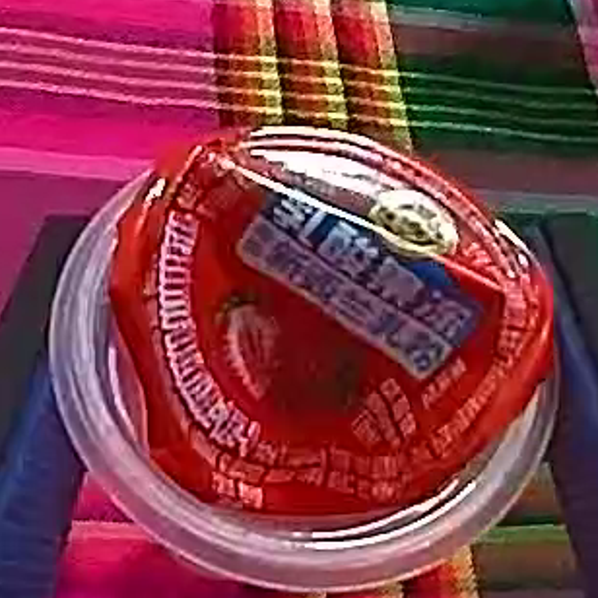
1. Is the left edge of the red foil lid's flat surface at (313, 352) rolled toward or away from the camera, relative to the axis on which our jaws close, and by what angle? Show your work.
Normal (right, down, forward): (0.00, 0.01, -1.00)
Line between the fingertips: (1.00, 0.01, -0.01)
Result: 0°.
